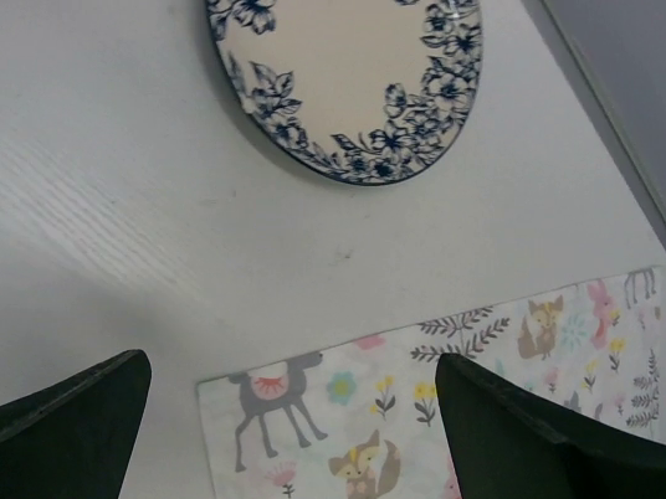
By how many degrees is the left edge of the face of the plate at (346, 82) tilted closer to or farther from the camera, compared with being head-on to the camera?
34 degrees closer to the camera
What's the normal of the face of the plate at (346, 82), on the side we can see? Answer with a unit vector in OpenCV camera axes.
(0.51, -0.03, -0.86)
